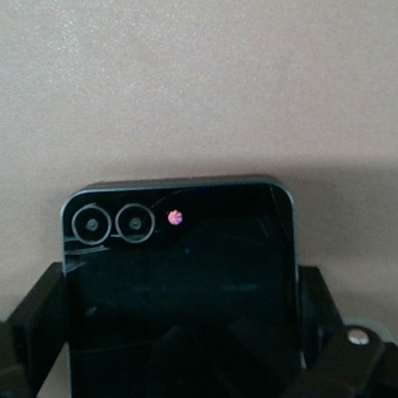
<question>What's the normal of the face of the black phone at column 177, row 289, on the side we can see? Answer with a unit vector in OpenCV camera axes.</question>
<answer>x=-0.03, y=0.16, z=-0.99</answer>
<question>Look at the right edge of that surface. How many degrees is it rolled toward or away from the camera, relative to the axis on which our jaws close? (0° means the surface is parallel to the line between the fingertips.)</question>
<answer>0 deg</answer>
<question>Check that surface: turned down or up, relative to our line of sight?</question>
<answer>down</answer>
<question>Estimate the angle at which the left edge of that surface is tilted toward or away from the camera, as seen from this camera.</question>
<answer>4 deg away</answer>
